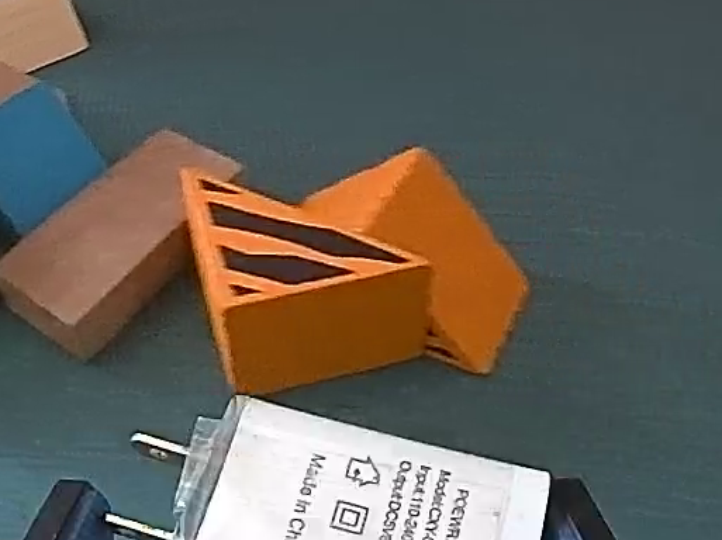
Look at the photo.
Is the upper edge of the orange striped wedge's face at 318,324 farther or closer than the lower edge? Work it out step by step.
Normal (right, down, forward): x=0.30, y=0.70, z=-0.65
Result: closer
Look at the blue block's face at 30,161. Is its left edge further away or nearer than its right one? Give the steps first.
Normal (right, down, forward): x=0.50, y=-0.16, z=-0.85
Result: nearer
